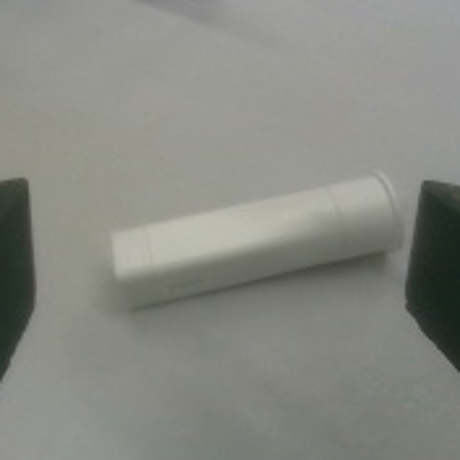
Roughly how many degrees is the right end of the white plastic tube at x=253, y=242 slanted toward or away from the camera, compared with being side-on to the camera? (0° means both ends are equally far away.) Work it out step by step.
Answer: Ends: right x=398, y=208; left x=114, y=274
Axis, left to right (right, down, forward): [0.97, -0.23, 0.08]
Result: 7° away
